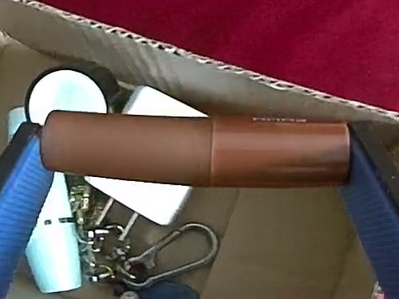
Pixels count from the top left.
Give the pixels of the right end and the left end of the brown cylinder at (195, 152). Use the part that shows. (351, 155) and (39, 138)
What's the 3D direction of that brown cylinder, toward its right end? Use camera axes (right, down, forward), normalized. [1.00, 0.06, -0.04]
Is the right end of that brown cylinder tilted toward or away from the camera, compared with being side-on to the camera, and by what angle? 3 degrees toward.
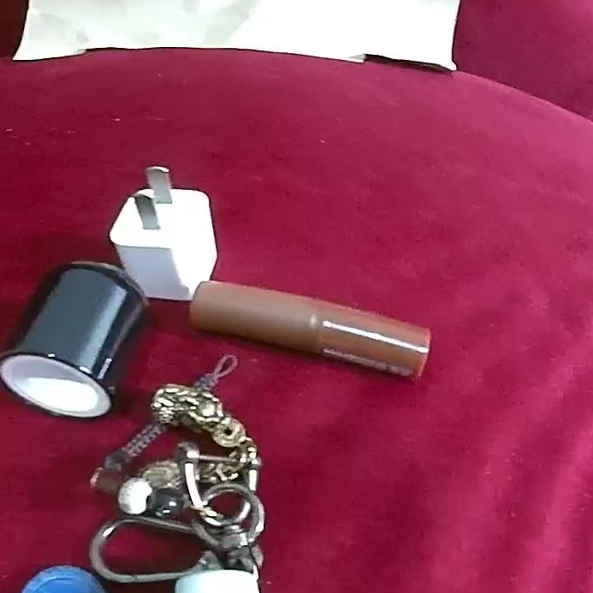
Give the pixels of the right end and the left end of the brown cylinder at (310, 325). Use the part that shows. (427, 358) and (192, 301)
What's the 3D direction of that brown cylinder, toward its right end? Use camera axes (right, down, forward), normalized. [0.97, 0.22, -0.11]
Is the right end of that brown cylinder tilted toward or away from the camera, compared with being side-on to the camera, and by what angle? 5 degrees toward.
